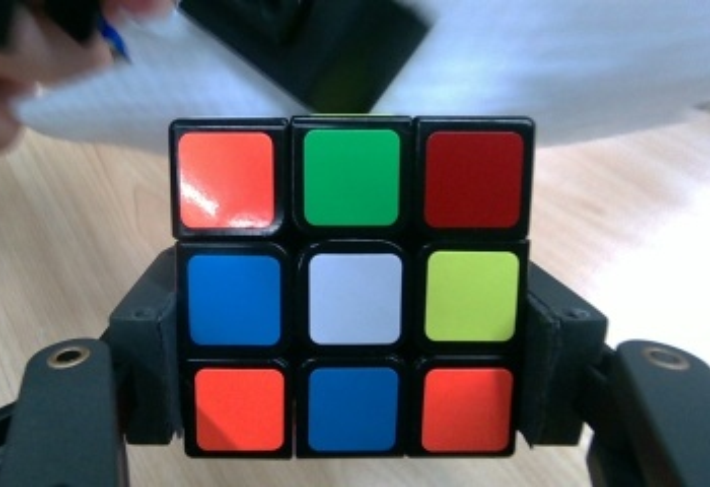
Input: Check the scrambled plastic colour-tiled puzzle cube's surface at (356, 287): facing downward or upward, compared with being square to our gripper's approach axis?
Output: upward
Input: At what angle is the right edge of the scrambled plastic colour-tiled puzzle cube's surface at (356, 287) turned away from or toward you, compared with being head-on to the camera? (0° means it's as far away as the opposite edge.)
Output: away from me by 7°
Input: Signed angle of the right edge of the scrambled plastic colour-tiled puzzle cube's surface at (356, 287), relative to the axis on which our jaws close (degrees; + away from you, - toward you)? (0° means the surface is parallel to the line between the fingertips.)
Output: -1
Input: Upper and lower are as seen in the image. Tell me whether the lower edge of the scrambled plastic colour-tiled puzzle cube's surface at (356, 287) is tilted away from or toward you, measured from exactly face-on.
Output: away from me
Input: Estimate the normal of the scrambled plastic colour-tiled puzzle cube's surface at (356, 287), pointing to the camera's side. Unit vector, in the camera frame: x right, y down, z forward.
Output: [0.11, 0.13, -0.99]
